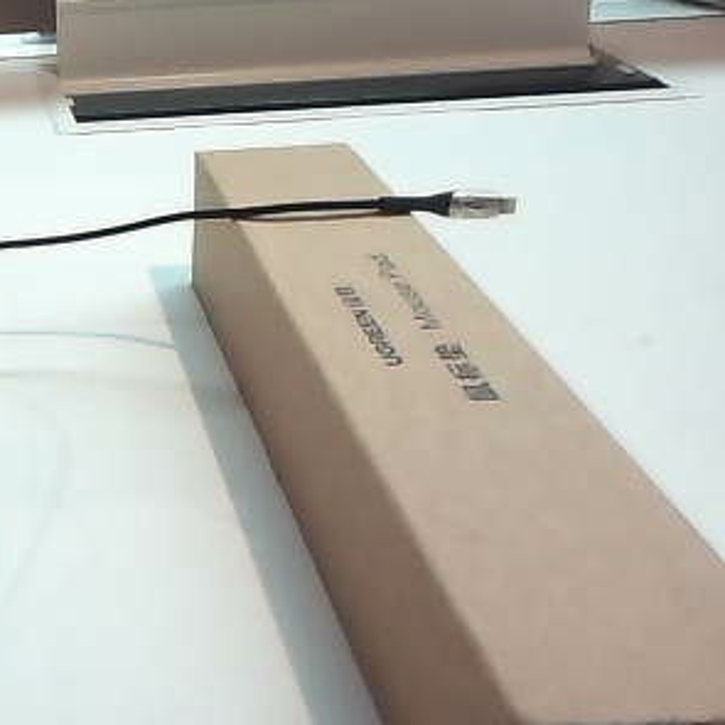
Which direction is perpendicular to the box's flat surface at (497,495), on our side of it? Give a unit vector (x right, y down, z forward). [0.09, -0.84, -0.54]
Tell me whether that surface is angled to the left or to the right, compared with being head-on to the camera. Right.
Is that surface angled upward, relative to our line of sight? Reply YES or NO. YES
